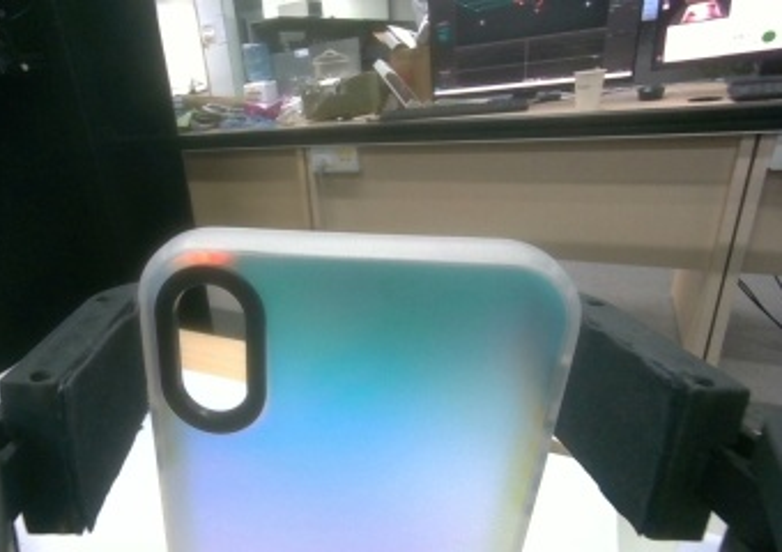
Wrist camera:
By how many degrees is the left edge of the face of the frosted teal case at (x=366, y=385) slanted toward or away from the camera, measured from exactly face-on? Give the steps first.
Normal (right, down, forward): (0.12, 0.33, -0.94)
Result: 5 degrees toward the camera

